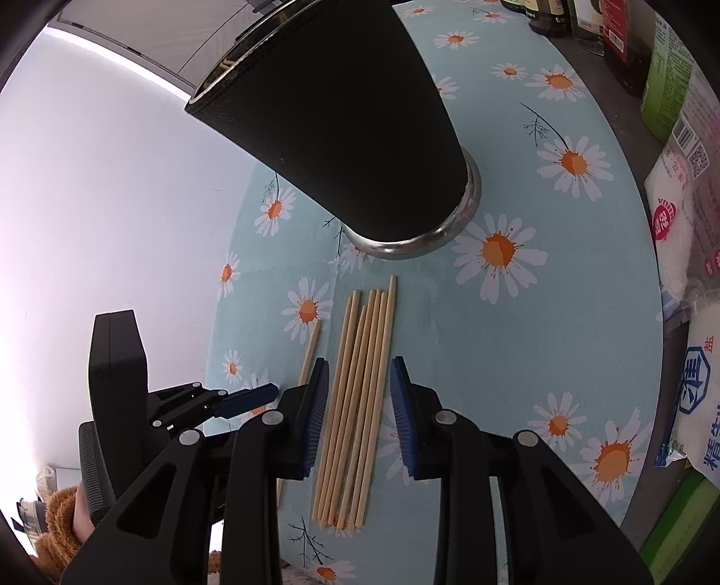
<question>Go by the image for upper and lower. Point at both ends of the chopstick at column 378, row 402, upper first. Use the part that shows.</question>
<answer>column 393, row 275 and column 357, row 527</answer>
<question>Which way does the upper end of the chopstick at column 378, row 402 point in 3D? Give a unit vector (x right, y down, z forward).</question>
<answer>(0.13, -0.97, 0.19)</answer>
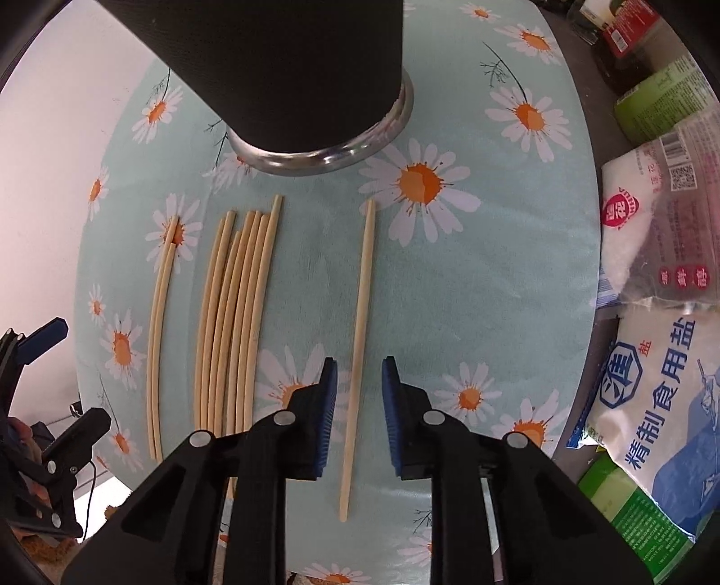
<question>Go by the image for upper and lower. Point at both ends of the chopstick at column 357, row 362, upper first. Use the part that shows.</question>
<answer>column 371, row 199 and column 342, row 521</answer>
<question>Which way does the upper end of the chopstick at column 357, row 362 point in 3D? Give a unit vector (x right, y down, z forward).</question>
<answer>(0.09, -1.00, -0.01)</answer>
